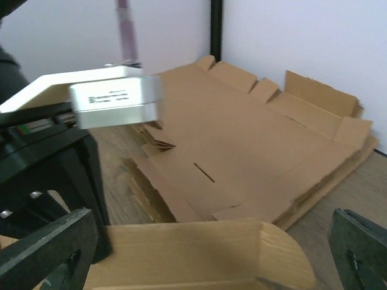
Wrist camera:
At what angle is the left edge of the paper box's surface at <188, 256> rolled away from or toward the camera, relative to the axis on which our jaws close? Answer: toward the camera by 5°
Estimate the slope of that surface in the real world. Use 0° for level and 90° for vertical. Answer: 63°
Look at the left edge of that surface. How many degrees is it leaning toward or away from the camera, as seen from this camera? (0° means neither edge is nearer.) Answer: 0°
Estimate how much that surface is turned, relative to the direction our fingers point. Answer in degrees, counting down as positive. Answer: -13
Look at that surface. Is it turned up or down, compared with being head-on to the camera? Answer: down
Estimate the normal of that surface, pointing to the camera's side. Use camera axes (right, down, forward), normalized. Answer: (0.01, 0.25, -0.97)
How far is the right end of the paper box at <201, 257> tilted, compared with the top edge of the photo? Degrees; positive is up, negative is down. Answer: 2
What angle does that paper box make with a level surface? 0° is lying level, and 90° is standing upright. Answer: 0°
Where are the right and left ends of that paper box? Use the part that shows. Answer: <310, 252> and <89, 260>
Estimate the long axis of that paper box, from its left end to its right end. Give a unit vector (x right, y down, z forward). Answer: (1.00, -0.01, -0.01)
